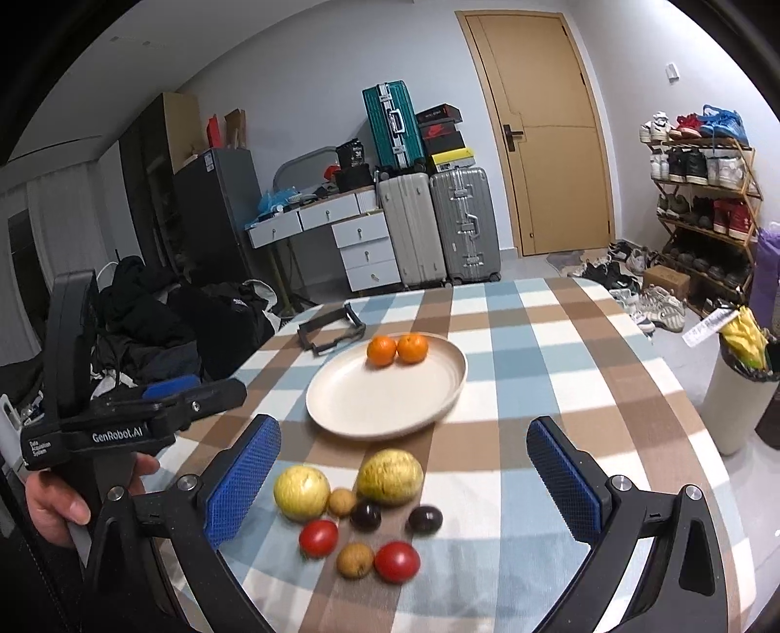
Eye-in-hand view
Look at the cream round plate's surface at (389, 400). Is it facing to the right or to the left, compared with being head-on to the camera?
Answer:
left
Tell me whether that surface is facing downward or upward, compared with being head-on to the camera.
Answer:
up
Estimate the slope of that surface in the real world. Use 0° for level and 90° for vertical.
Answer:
1°
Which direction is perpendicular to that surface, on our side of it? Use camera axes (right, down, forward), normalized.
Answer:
x=-0.24, y=-0.88, z=-0.40
